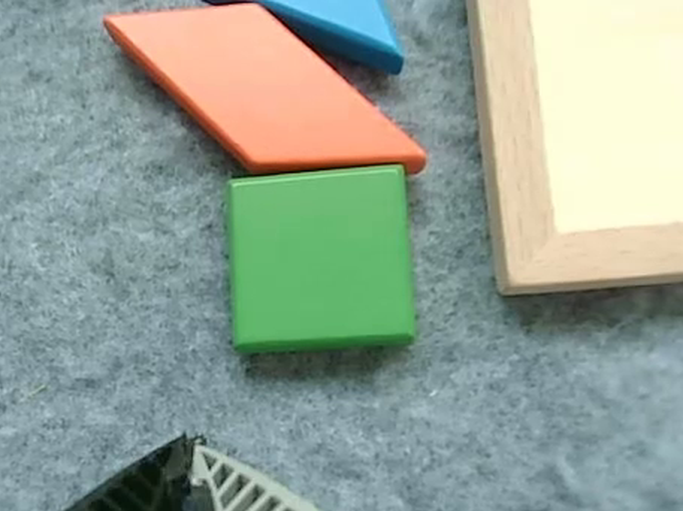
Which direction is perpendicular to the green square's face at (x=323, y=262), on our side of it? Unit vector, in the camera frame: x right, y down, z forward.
x=0.00, y=-0.26, z=-0.97
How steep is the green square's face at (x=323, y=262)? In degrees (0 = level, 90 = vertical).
1°
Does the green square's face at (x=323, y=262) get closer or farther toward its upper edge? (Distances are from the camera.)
Farther
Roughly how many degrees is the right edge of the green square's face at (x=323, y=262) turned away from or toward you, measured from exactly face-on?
Toward me by 2°
